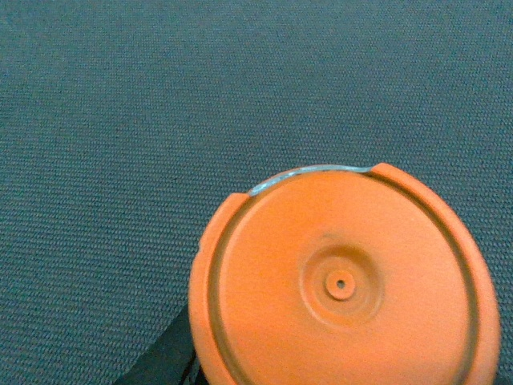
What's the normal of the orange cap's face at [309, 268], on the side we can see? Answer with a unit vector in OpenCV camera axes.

x=-0.04, y=-0.31, z=-0.95

